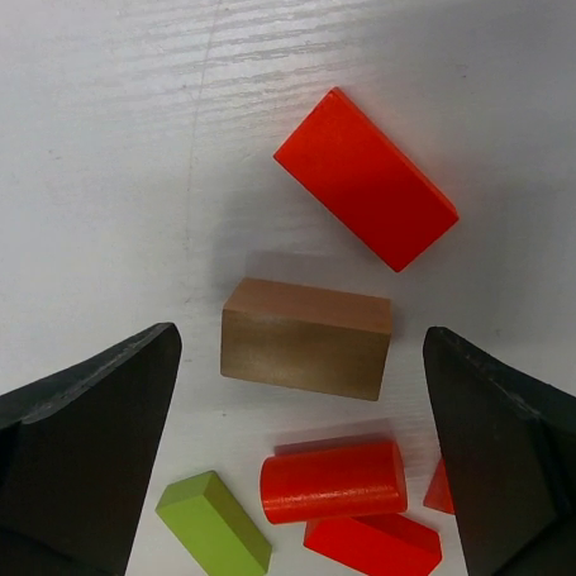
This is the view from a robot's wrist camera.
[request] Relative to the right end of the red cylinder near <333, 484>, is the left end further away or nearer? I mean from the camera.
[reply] further away
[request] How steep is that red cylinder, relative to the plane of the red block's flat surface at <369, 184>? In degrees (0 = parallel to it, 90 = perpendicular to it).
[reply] 4 degrees
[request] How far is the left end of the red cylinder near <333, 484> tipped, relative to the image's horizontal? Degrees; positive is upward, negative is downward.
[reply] -8
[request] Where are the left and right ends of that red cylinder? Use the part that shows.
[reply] <260, 494> and <404, 474>
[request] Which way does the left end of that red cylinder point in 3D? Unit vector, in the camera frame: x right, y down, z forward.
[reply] x=-0.96, y=0.19, z=0.21
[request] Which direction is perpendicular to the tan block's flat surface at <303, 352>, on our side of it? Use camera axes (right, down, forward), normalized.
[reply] x=-0.18, y=0.37, z=-0.91
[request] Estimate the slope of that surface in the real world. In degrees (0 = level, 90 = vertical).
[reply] 3 degrees
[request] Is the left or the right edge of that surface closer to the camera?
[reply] right
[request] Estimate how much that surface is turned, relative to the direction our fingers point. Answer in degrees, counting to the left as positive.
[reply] 7
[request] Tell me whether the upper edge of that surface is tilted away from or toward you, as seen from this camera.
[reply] toward
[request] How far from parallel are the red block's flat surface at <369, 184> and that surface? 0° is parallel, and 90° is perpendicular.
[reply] 3 degrees
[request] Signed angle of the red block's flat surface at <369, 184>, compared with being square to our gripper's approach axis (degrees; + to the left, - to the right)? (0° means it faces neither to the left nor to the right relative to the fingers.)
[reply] 8
